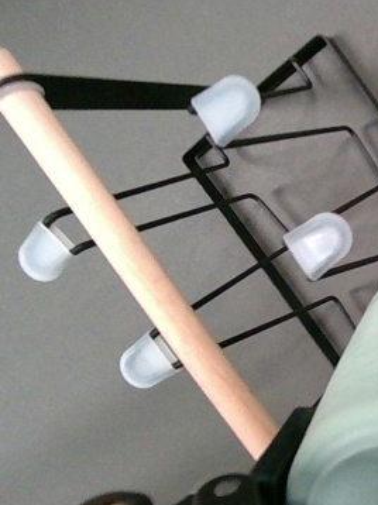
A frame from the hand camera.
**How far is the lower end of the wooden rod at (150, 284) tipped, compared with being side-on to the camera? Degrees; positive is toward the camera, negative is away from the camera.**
8

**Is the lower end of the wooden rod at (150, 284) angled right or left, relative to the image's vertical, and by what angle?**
36 degrees right

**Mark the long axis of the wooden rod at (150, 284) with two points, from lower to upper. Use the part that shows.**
(268, 449) and (11, 91)

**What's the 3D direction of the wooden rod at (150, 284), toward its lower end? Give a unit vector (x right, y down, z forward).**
x=0.53, y=0.84, z=-0.13

